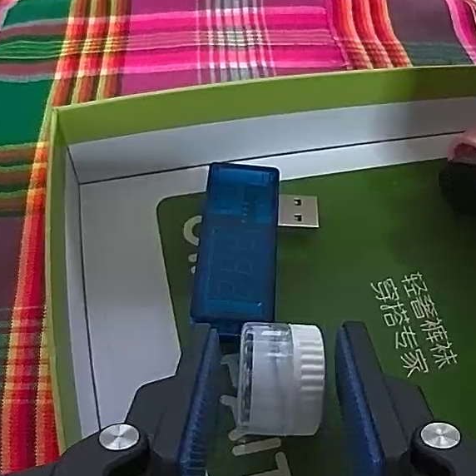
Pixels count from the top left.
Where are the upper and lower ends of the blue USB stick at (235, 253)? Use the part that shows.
(247, 164) and (224, 342)

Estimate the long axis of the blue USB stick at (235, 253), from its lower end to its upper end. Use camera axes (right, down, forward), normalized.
(0.11, -0.85, 0.52)

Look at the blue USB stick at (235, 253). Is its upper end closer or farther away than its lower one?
farther away

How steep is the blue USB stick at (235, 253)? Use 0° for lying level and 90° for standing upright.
2 deg

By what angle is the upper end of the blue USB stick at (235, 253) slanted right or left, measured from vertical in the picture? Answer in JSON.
{"direction": "right", "degrees": 7}

